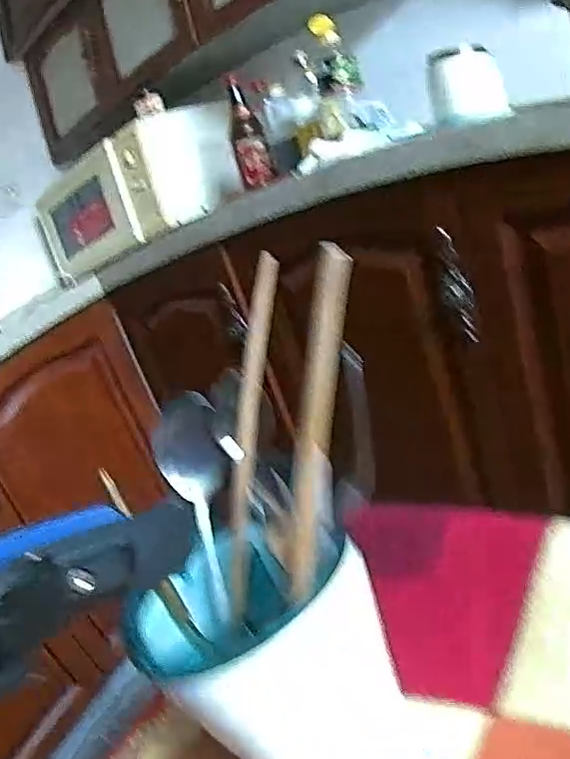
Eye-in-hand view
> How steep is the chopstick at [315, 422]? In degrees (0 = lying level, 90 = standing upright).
64°
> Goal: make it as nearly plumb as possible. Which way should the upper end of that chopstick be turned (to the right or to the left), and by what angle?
turn it 26° to the left
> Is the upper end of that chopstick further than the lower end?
no
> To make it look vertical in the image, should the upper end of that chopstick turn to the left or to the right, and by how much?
turn it 6° to the left
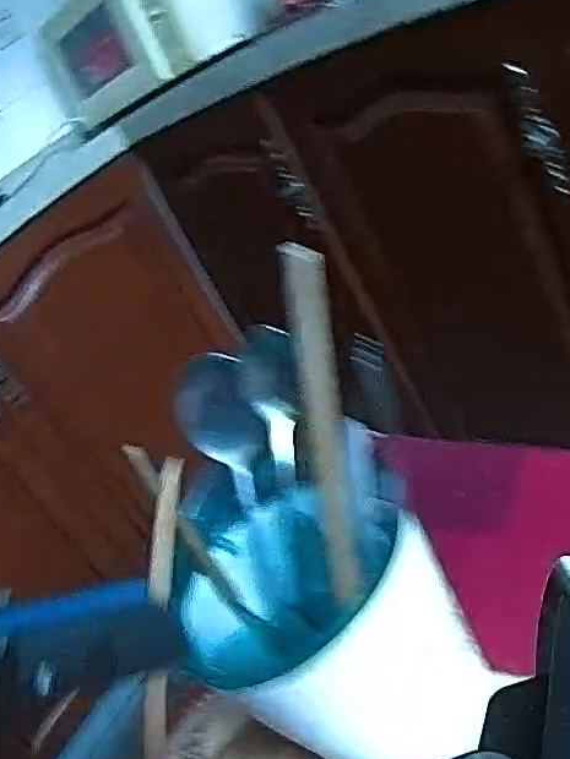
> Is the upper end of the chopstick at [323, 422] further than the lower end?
no
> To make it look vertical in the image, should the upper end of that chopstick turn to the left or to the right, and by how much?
turn it 8° to the right
